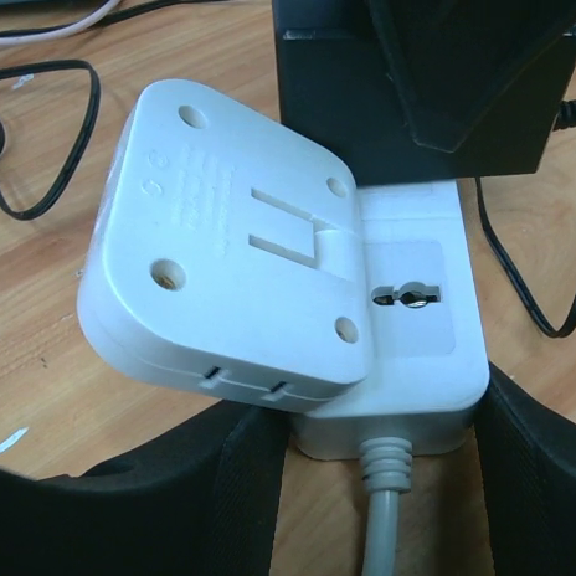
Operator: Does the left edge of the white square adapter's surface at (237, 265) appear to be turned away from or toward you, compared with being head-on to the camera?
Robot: toward
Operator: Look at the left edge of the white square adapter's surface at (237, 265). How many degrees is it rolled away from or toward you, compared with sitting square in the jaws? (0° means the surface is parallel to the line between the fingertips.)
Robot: toward by 39 degrees
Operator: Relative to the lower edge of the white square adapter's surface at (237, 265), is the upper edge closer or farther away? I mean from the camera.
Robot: farther away
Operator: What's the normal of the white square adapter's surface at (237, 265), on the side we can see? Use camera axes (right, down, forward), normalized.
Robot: (0.51, -0.50, -0.70)
